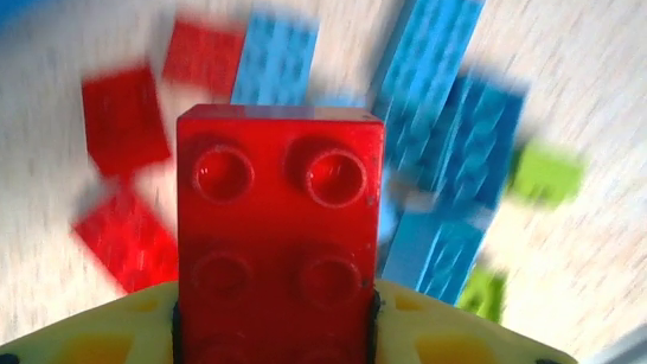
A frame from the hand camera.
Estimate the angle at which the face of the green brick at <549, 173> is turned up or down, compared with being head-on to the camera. 1° down
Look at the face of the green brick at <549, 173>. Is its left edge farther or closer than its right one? closer
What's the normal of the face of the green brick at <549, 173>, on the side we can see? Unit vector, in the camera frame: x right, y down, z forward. x=0.23, y=0.04, z=-0.97
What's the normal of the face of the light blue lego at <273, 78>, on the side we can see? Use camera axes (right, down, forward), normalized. x=0.22, y=0.03, z=-0.97
